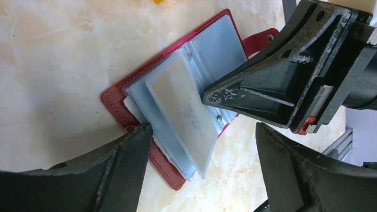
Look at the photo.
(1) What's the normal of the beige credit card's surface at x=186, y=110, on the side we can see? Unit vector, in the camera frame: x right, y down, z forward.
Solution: (0.81, -0.12, -0.58)
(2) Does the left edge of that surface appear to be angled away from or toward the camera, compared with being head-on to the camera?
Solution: toward
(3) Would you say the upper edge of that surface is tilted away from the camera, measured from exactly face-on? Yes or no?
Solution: yes
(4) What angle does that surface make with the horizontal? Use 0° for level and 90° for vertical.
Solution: 18 degrees
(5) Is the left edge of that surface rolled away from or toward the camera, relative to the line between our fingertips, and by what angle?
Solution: toward by 58 degrees
